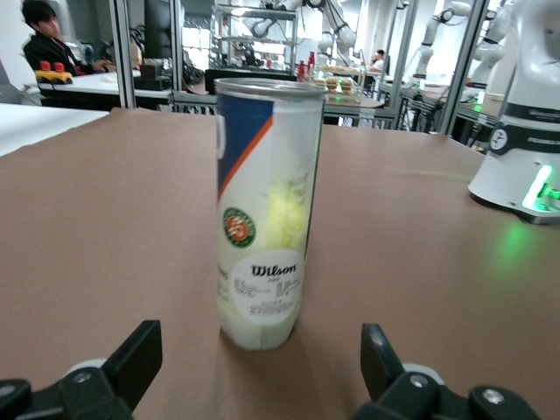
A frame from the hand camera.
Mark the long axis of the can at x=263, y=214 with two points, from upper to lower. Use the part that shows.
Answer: x=268, y=79 and x=258, y=350
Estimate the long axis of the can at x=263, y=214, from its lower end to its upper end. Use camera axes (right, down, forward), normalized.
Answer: (0.06, -0.89, -0.45)
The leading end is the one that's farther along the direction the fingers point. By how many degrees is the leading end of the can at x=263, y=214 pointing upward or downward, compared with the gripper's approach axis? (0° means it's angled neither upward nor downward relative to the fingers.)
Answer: 67° down
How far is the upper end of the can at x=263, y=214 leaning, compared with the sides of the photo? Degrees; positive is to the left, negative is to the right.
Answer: -2
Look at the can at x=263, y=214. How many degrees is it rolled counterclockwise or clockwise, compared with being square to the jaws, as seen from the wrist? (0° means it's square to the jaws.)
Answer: 5° CW
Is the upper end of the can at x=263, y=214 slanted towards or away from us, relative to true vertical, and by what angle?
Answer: 2° towards
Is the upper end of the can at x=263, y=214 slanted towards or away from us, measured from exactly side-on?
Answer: towards
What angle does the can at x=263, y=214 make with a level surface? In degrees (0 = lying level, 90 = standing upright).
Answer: 88°
